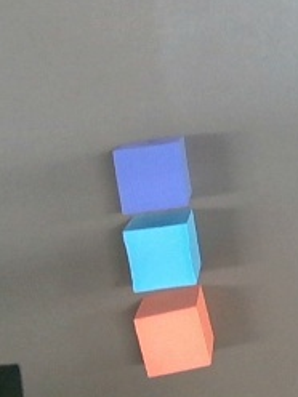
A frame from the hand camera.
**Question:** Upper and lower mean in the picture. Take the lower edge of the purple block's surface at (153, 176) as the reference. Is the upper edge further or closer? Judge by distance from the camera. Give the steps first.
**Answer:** Normal (right, down, forward): (-0.13, 0.23, -0.96)
Result: Closer.

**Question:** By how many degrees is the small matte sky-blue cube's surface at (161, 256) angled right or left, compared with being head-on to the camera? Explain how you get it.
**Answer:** Normal (right, down, forward): (-0.17, 0.22, -0.96)
Result: Left by 9°.

